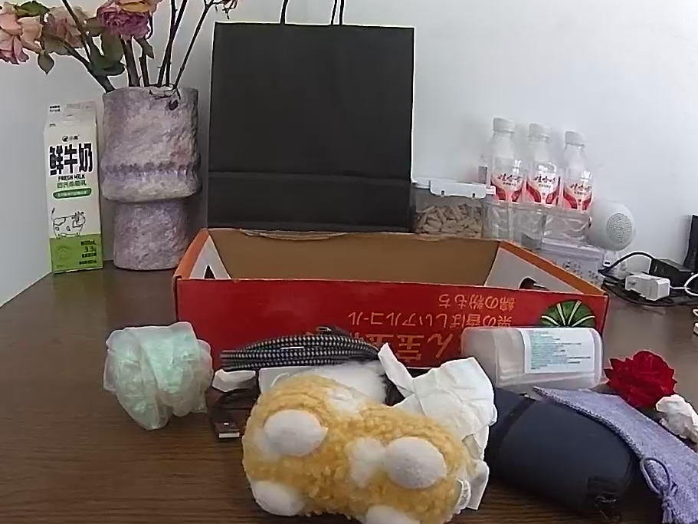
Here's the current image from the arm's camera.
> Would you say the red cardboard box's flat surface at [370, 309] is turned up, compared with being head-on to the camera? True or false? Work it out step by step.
Normal (right, down, forward): x=0.15, y=0.24, z=-0.96
Result: False
